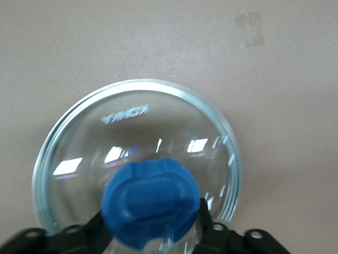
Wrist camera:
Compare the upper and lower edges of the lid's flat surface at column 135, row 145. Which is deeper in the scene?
Lower.

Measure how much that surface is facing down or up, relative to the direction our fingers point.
4 degrees down.

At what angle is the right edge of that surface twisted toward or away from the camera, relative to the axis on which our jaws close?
5 degrees away.

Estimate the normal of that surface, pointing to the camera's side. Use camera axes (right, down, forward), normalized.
[0.08, 0.14, -0.99]

